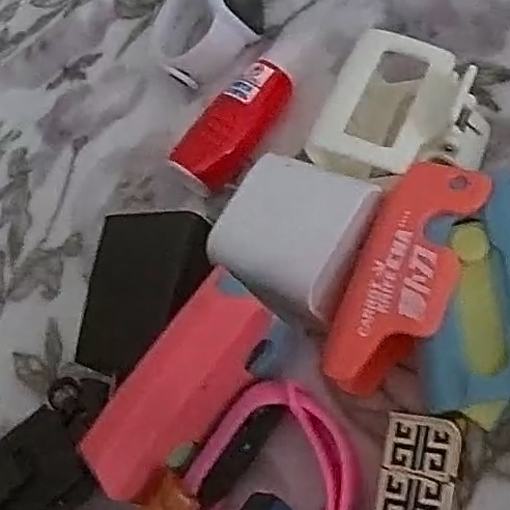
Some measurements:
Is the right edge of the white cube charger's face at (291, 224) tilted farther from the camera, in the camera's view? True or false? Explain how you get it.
Normal (right, down, forward): (-0.41, -0.43, -0.80)
Result: false

